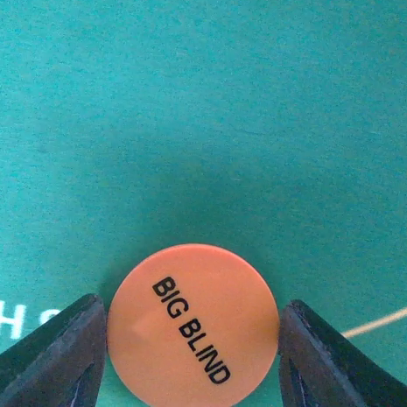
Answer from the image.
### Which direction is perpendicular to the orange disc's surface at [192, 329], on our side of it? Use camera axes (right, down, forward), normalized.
x=0.07, y=-0.02, z=-1.00

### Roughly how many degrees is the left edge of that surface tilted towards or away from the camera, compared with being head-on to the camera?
towards by 2 degrees

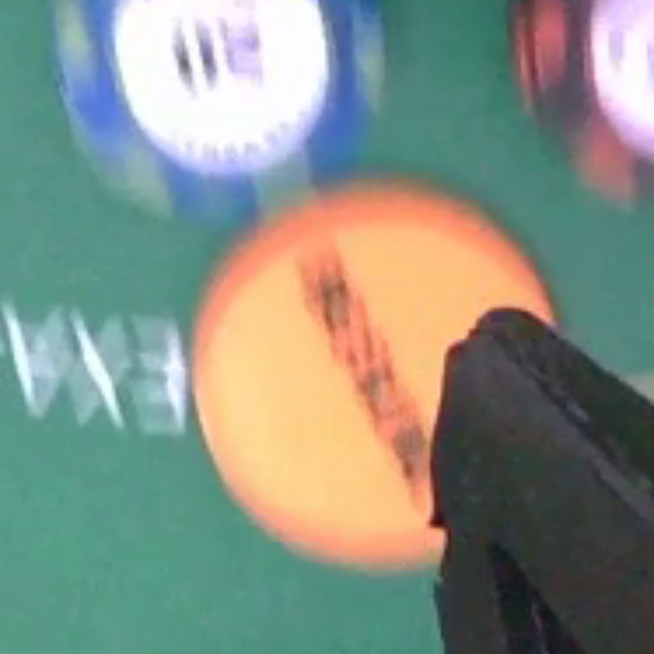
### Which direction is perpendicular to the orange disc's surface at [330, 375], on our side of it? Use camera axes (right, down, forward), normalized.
x=0.17, y=0.38, z=-0.91

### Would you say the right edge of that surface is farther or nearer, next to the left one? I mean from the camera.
farther

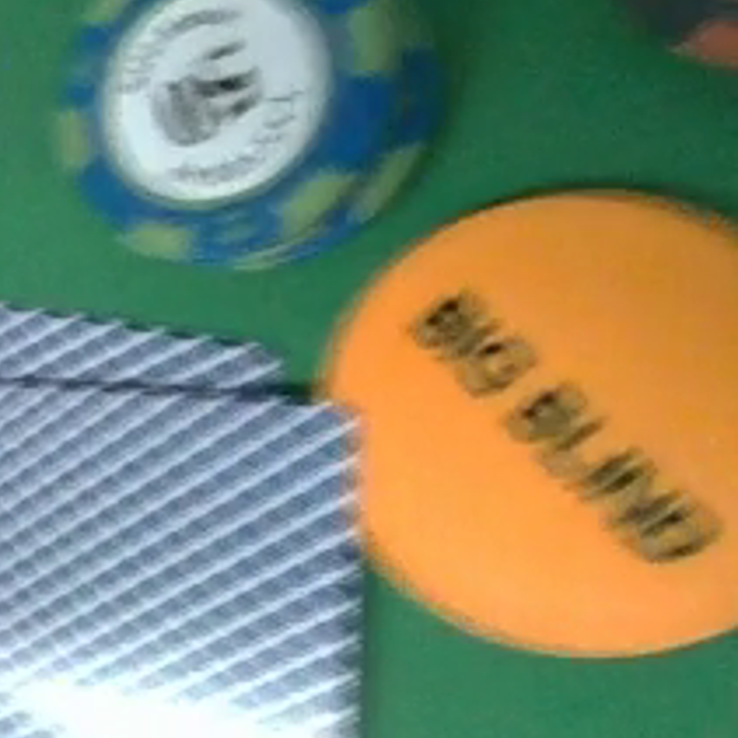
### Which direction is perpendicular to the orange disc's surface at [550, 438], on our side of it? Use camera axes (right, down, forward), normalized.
x=-0.35, y=0.02, z=-0.94

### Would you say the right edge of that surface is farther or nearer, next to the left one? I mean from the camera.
nearer

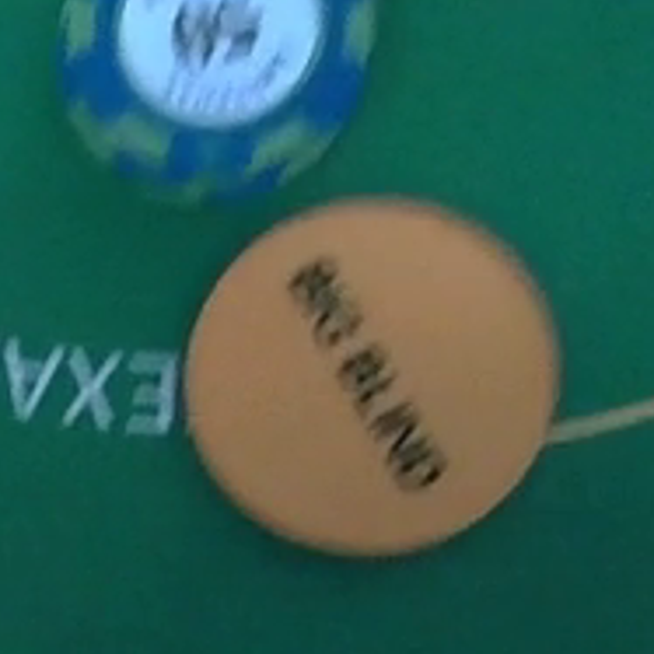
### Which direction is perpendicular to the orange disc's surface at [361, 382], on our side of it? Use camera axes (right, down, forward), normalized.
x=0.29, y=-0.20, z=-0.94

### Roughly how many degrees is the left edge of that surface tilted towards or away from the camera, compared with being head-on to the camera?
towards by 18 degrees

